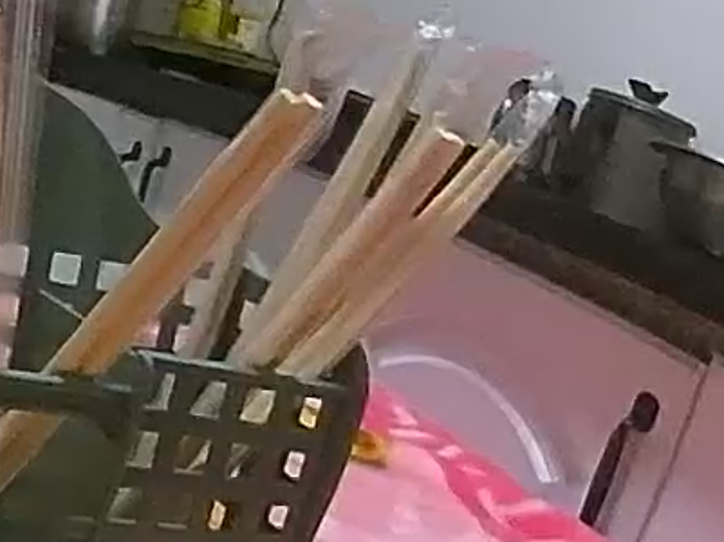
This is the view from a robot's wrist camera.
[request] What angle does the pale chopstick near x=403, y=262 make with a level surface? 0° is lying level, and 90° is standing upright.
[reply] 61°.
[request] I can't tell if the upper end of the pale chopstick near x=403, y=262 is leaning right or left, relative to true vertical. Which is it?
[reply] Right.
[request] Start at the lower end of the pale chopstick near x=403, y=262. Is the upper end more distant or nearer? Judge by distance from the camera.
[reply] More distant.
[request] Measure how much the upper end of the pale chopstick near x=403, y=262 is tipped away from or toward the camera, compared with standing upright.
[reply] Away by 15°.
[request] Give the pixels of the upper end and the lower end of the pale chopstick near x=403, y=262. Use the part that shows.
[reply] x=511, y=141 and x=291, y=382
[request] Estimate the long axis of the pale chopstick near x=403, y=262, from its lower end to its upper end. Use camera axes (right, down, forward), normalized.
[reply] (0.69, -0.71, 0.12)
